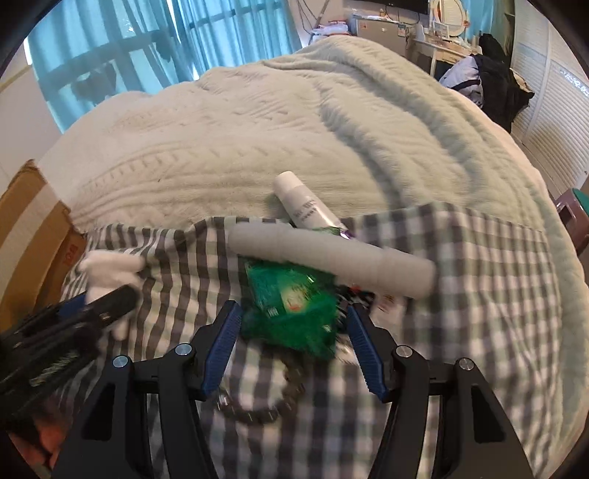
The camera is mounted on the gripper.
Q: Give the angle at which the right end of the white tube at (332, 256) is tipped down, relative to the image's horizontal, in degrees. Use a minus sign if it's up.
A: 15
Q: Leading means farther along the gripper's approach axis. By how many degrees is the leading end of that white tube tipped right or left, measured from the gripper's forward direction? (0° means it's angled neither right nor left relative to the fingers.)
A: left by 74 degrees
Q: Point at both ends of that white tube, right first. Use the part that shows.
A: (433, 283) and (230, 228)
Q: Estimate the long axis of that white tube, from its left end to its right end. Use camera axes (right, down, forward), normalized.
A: [0.95, 0.25, -0.21]
